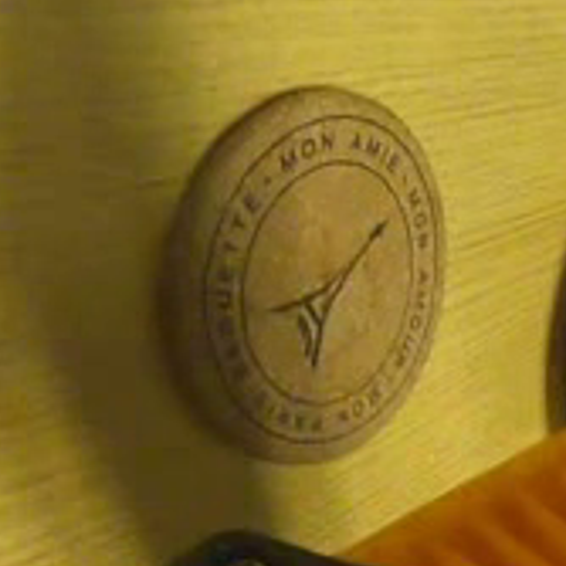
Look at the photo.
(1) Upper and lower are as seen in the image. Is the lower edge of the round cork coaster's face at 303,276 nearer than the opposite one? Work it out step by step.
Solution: Normal (right, down, forward): [0.75, 0.18, -0.64]
Result: No.
